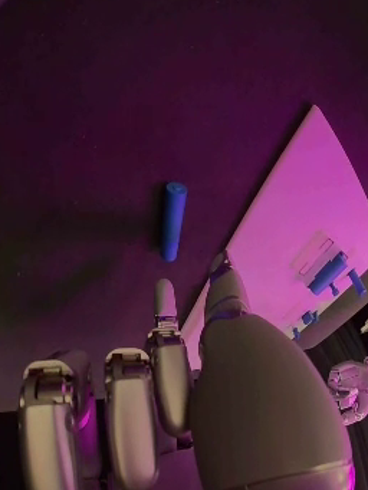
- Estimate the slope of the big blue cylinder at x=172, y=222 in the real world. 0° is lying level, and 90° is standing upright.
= 3 degrees
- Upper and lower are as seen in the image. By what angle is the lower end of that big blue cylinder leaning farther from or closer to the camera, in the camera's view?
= farther from the camera by 37 degrees
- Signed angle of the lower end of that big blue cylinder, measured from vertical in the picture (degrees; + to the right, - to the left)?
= -7
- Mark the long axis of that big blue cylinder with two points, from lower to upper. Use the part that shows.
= x=168, y=260 and x=177, y=183
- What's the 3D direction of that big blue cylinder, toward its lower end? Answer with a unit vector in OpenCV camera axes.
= [-0.16, 0.74, 0.65]
